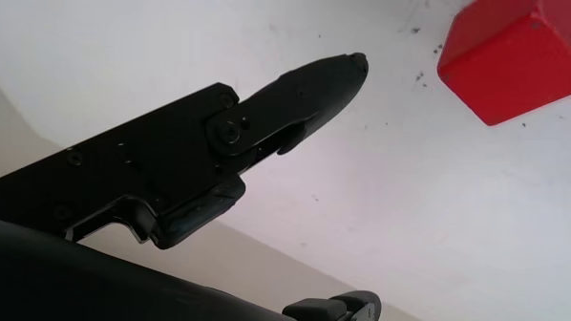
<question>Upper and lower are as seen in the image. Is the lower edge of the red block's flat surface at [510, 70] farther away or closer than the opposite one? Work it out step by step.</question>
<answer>Normal (right, down, forward): x=-0.42, y=0.73, z=-0.54
Result: farther away</answer>
